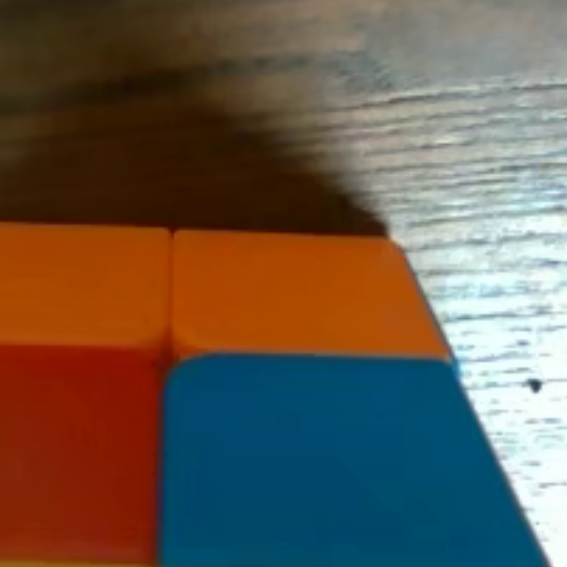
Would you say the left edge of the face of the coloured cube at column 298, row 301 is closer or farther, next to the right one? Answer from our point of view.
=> closer
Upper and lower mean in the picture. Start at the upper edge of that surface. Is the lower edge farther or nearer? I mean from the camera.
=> nearer
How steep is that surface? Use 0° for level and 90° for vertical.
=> 88°
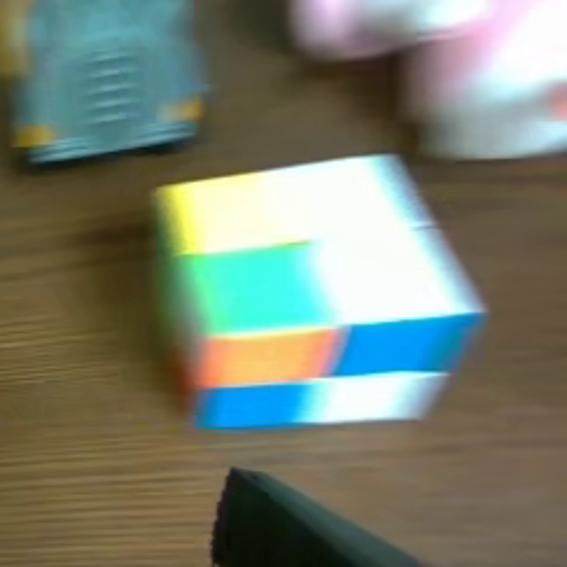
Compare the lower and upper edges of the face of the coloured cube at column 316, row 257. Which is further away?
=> upper
